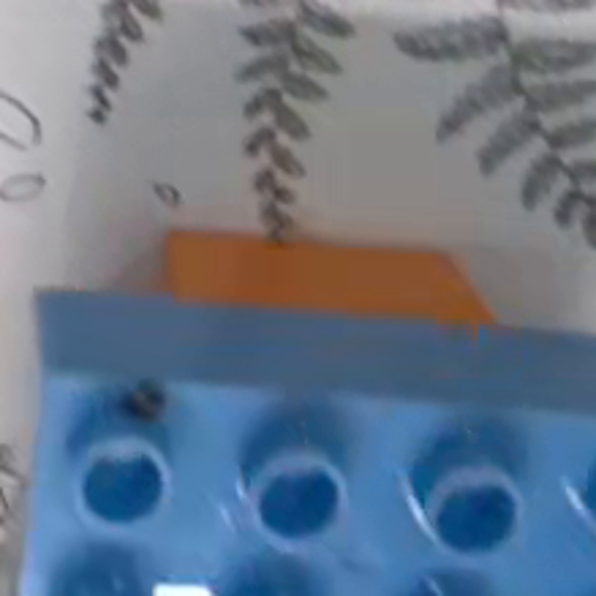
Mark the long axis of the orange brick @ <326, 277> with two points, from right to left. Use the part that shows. <496, 293> and <163, 262>
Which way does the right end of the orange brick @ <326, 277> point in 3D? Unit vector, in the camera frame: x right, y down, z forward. [0.98, 0.08, 0.21]
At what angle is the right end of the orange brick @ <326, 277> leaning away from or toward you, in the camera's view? away by 13 degrees
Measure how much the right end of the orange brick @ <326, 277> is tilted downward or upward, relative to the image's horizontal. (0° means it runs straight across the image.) down by 5 degrees
